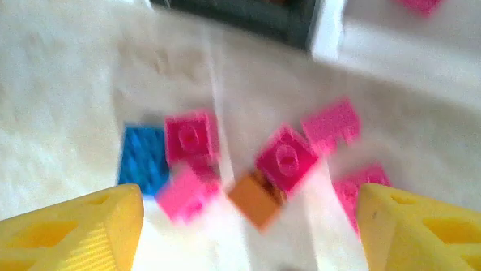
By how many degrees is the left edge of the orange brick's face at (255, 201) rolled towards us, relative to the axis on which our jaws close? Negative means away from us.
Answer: -12
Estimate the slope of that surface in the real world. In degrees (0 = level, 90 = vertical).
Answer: 1 degree
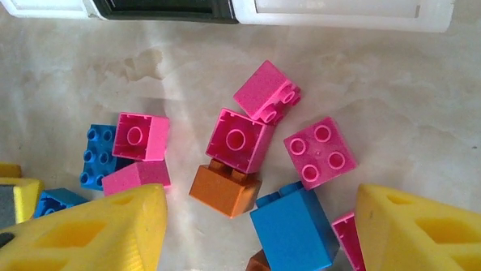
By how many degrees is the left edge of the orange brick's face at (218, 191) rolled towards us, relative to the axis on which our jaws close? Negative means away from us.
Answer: -21
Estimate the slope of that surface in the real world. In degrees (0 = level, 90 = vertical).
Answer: 1 degree
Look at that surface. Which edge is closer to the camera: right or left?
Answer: right
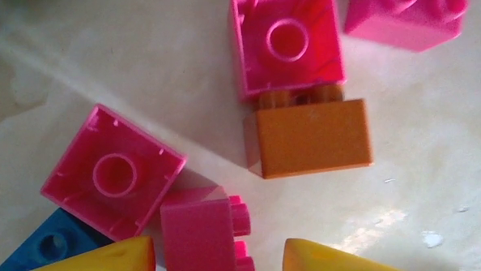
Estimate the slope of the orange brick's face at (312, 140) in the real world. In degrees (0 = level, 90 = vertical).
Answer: 0 degrees
